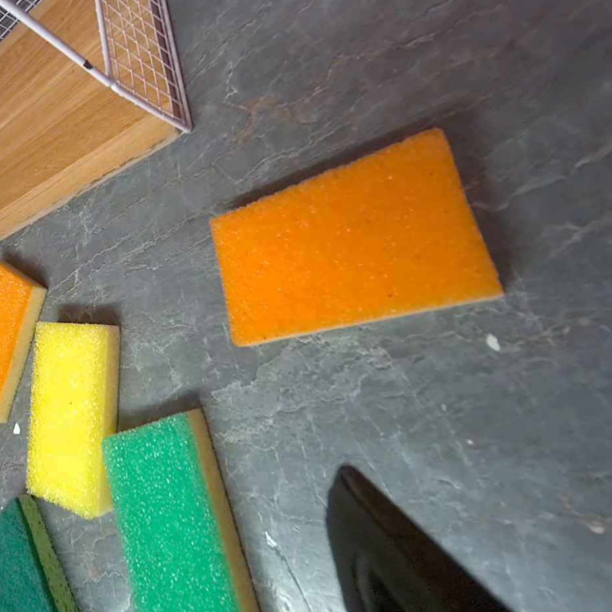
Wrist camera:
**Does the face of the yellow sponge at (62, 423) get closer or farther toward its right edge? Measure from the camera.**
Closer.

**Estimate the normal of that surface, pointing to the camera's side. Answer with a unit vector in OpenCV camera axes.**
x=-0.31, y=-0.04, z=-0.95

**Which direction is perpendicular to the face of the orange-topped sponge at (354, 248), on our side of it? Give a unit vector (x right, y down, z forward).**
x=-0.31, y=-0.02, z=-0.95

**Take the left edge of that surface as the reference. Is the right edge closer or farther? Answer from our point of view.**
Closer.

